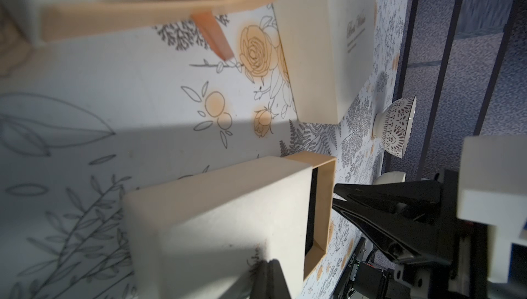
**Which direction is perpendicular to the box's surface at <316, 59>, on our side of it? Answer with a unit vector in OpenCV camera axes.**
x=-0.58, y=0.60, z=-0.55

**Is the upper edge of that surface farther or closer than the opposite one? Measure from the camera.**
Closer.

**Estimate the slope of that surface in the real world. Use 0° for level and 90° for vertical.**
90 degrees.

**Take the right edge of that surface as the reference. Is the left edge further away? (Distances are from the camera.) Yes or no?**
Yes.

